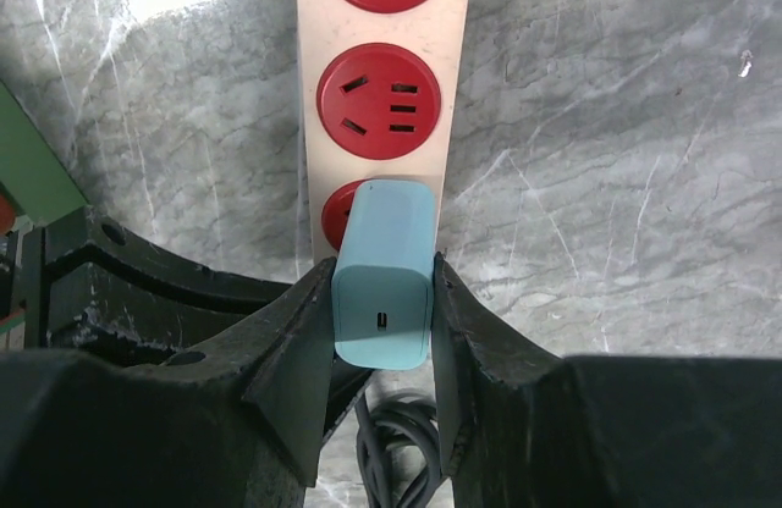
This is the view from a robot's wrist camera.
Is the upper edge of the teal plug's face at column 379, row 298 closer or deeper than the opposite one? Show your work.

Normal (right, down, forward): (-0.11, 0.55, -0.83)
Result: closer

